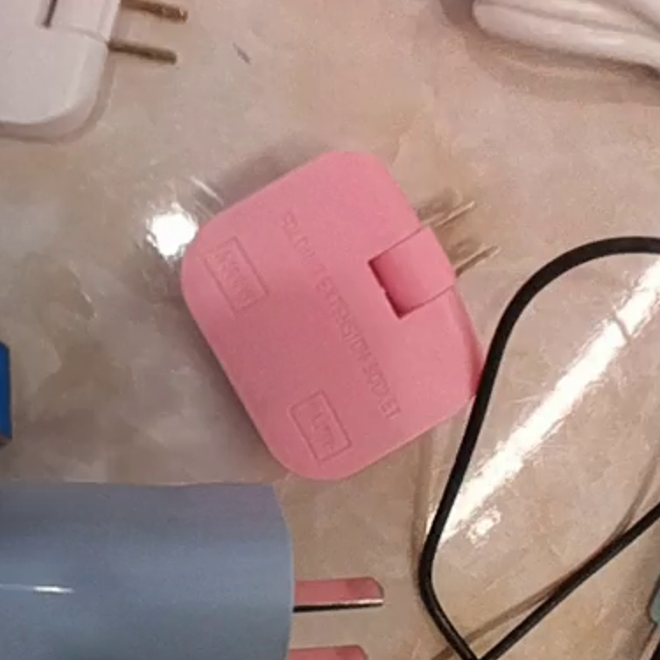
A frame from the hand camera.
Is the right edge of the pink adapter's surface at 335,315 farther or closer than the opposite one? farther
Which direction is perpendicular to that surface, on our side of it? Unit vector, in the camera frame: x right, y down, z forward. (0.17, 0.02, -0.98)
